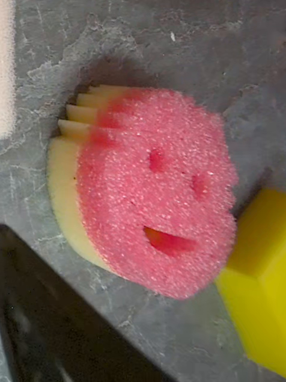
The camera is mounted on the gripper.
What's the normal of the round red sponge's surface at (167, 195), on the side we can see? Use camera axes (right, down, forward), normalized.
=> (0.82, 0.14, -0.56)
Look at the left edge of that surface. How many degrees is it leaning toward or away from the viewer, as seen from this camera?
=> 58° toward.
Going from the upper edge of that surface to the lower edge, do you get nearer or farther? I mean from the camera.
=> Farther.
